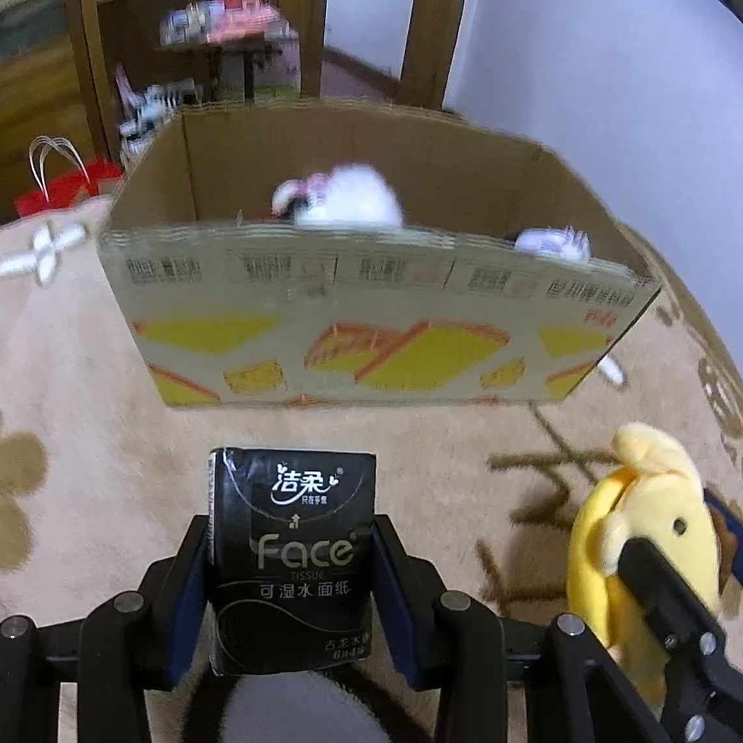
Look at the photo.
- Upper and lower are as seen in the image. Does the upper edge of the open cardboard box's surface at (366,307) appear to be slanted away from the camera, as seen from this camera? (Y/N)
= N
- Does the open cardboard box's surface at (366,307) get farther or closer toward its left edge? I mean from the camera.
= closer
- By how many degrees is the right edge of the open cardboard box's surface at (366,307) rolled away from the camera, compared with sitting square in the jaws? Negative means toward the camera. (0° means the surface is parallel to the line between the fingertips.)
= 2
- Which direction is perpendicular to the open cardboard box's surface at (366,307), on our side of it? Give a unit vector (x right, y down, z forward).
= x=0.13, y=0.83, z=-0.54
